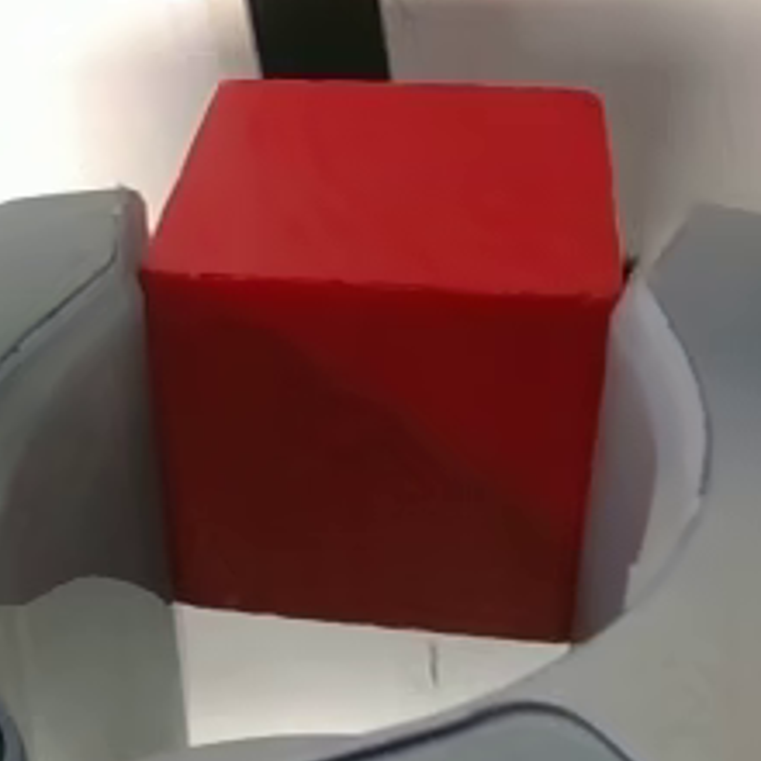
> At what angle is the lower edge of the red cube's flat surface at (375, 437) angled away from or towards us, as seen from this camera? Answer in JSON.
{"direction": "away", "degrees": 32}
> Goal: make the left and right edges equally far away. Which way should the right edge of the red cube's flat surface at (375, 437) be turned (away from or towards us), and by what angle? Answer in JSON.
{"turn": "away", "degrees": 6}
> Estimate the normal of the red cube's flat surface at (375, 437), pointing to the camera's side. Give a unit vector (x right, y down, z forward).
(-0.09, 0.50, -0.86)
